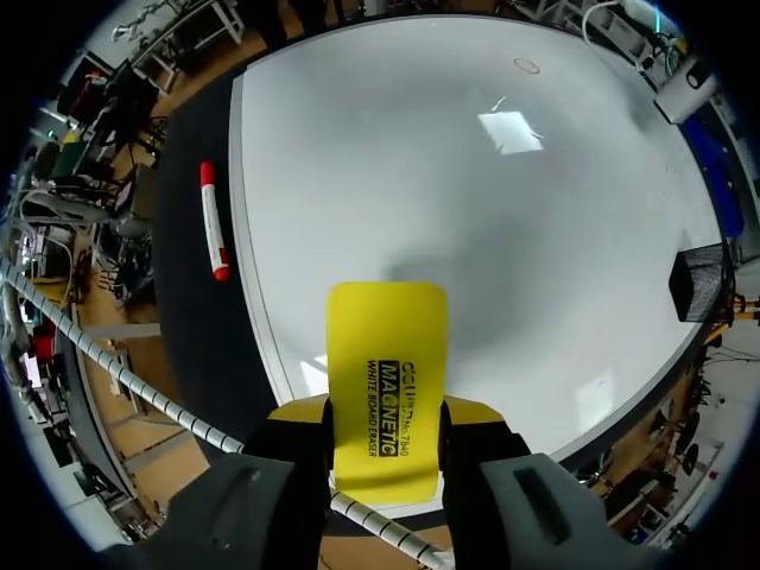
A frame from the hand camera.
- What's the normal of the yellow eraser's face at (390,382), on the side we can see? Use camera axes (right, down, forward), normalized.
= x=-0.01, y=-0.16, z=-0.99
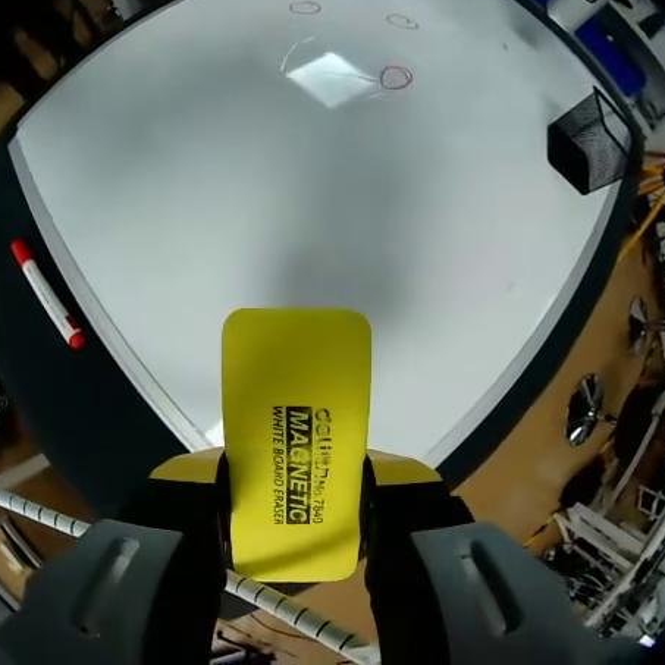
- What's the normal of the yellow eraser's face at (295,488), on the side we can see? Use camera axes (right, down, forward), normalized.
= x=0.14, y=0.01, z=-0.99
